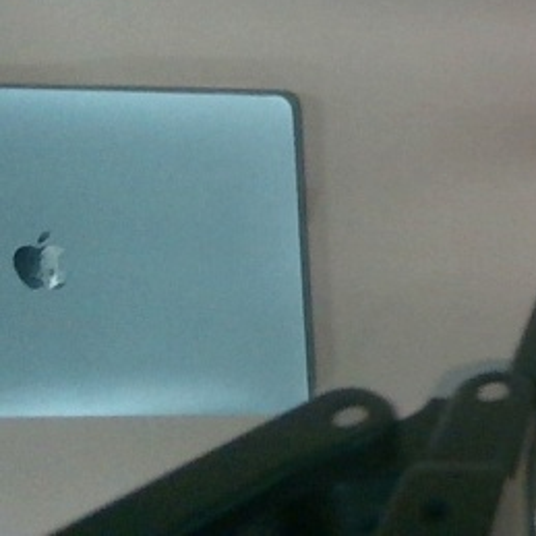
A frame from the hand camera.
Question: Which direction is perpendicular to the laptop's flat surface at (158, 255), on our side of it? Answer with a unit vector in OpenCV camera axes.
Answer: (-0.36, 0.44, -0.82)

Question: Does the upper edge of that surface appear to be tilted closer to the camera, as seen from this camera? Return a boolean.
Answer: True

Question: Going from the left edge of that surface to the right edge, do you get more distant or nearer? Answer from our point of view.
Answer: Nearer

